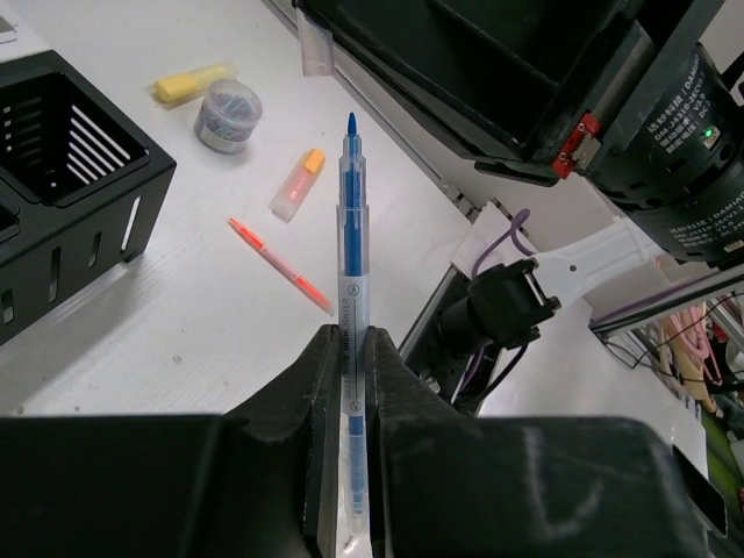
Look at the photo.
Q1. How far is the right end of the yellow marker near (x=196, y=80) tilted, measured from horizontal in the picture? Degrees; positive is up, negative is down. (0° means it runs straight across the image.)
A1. 20

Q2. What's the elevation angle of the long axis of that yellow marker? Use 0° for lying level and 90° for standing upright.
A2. 3°

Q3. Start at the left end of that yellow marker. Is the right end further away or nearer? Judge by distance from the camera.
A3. further away

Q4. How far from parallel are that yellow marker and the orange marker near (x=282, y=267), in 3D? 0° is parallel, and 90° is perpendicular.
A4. 88°

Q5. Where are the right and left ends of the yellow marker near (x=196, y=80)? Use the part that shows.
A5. (x=235, y=66) and (x=157, y=95)

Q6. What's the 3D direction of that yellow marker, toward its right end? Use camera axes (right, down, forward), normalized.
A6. [0.41, -0.56, 0.72]

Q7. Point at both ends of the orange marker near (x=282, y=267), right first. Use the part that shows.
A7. (x=334, y=312) and (x=228, y=219)

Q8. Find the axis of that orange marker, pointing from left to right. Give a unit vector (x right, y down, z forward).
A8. [0.73, 0.67, 0.16]

